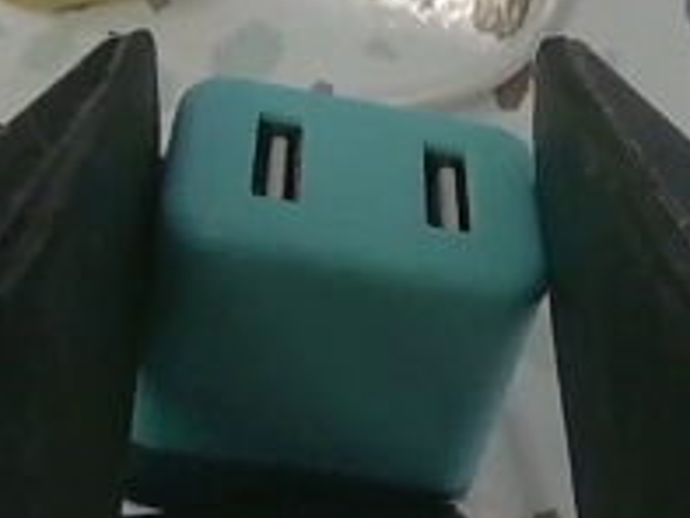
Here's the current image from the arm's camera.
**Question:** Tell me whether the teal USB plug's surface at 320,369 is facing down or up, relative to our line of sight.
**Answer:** down

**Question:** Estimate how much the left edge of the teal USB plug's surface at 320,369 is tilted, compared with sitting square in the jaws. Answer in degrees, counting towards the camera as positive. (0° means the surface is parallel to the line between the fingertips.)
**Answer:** 2

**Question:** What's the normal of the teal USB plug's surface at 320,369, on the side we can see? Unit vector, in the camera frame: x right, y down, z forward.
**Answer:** [0.03, 0.63, -0.77]

